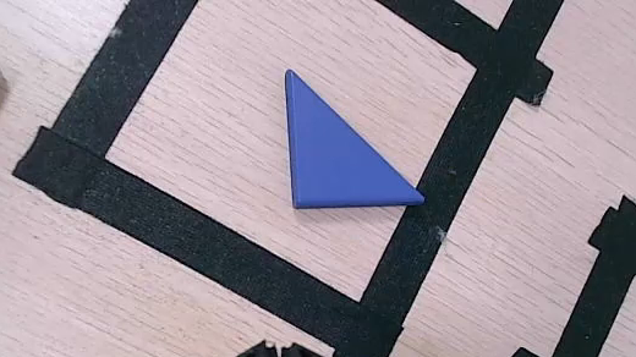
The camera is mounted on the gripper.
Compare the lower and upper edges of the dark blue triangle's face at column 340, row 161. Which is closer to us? The lower edge
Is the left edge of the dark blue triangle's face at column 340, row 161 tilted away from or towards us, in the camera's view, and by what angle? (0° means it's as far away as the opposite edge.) 13 degrees towards us
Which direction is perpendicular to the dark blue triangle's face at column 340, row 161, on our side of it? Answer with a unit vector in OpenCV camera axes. x=0.18, y=-0.24, z=-0.95
